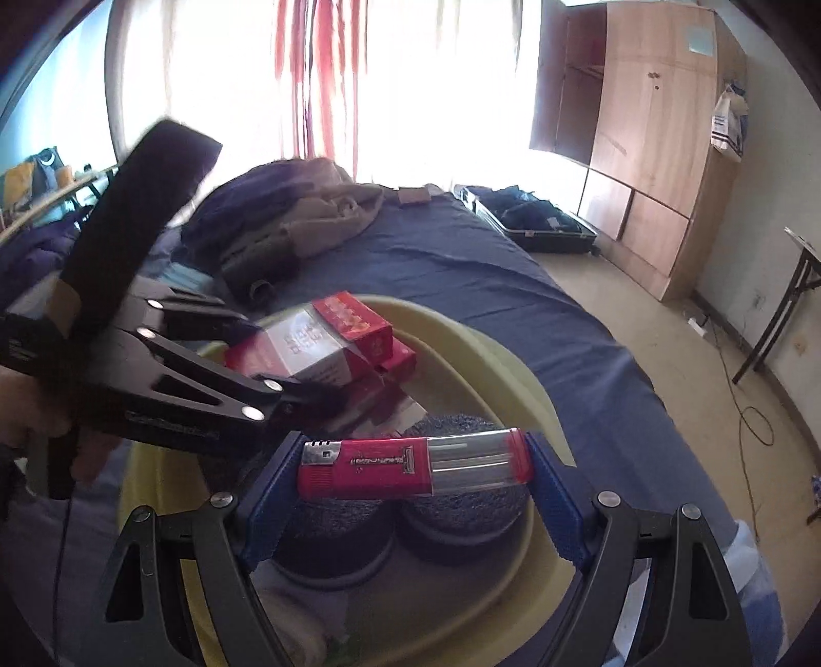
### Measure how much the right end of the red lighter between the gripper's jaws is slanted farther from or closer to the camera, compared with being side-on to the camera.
farther by 1°

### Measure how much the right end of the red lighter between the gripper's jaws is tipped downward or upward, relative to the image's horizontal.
up by 4°

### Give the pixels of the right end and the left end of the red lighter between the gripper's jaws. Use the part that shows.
531,455 and 295,472

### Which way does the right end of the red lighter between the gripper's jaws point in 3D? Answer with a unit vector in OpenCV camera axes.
x=1.00, y=-0.06, z=0.04

